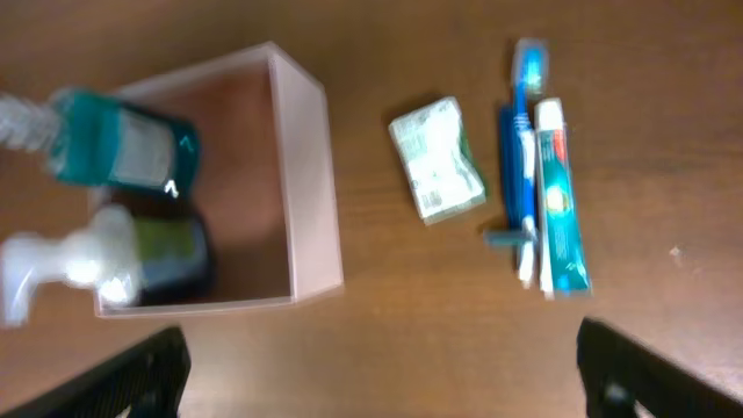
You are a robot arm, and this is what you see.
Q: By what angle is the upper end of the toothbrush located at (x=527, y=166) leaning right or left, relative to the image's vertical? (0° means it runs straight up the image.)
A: 1° left.
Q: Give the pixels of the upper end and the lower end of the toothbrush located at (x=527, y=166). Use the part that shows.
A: (x=524, y=38) and (x=529, y=287)
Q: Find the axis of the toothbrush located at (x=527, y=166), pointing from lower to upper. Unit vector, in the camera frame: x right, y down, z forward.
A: x=0.00, y=-1.00, z=0.05
